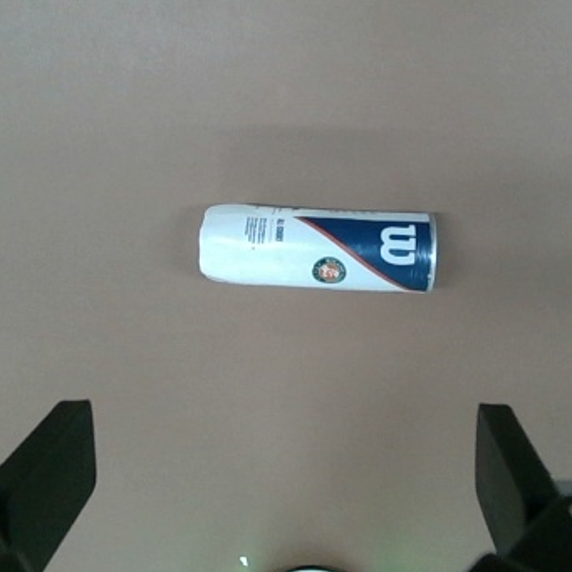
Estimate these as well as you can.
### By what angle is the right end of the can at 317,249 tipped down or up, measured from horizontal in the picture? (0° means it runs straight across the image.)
Down by 4 degrees

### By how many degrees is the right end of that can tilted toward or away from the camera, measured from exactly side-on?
Toward by 1 degree

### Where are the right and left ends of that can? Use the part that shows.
436,257 and 199,241

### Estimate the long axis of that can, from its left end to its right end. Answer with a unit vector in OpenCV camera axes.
x=1.00, y=0.07, z=-0.07

